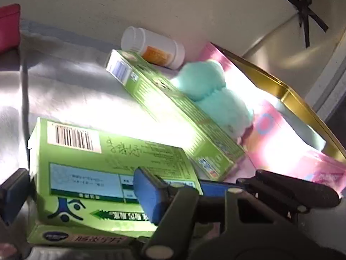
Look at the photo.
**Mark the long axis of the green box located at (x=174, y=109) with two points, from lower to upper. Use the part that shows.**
(x=229, y=172) and (x=114, y=48)

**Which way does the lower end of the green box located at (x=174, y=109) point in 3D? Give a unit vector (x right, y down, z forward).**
[0.62, 0.69, -0.37]

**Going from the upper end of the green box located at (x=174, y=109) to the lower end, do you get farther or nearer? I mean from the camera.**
Nearer

